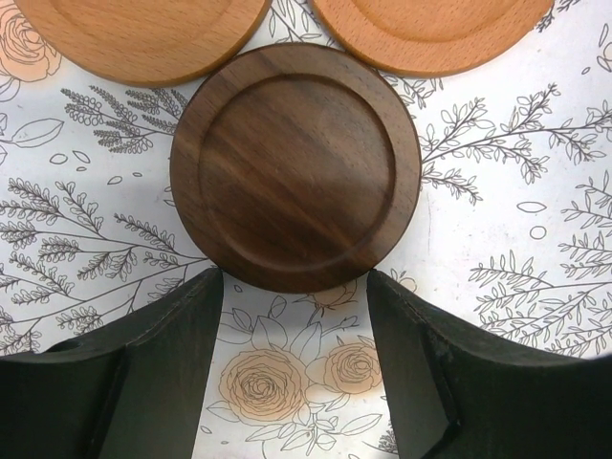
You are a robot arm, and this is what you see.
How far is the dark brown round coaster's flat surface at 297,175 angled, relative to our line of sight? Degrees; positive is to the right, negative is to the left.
1
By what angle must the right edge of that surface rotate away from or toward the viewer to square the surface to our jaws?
Turn it toward the viewer by 1 deg.
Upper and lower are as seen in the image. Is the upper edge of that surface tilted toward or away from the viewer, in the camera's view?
Toward.
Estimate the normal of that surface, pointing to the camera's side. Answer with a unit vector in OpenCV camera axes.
x=0.03, y=0.29, z=-0.96
